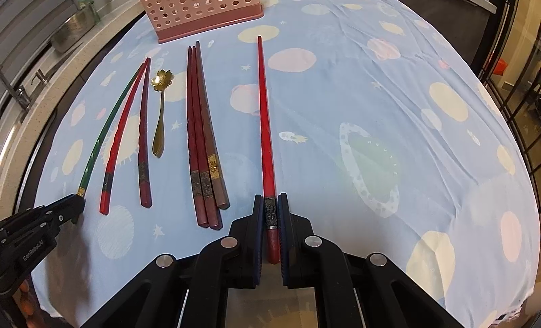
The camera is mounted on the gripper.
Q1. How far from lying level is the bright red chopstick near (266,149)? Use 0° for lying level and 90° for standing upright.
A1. 1°.

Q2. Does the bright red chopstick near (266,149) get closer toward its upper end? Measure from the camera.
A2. No.

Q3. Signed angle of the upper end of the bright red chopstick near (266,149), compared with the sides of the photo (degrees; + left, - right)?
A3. 4

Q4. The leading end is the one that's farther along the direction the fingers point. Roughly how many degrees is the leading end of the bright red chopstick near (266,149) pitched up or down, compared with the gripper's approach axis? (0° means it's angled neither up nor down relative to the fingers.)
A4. 42° up.

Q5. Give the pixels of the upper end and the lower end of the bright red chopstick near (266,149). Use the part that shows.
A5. (259,35) and (275,264)

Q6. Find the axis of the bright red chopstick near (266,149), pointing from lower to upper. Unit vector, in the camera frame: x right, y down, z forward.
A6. [-0.07, -0.87, 0.48]

